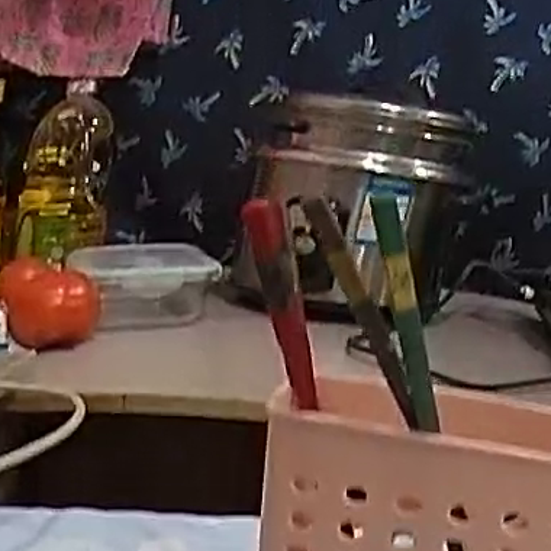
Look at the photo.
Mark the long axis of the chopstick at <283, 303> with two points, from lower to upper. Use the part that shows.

<311, 411> and <257, 197>

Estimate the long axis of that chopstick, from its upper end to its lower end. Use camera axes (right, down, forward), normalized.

(0.24, 0.88, 0.41)

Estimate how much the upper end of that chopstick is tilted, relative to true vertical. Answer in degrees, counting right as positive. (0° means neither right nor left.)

-20

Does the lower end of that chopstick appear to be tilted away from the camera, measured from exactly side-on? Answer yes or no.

yes

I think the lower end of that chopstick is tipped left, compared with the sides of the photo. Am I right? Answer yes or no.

no

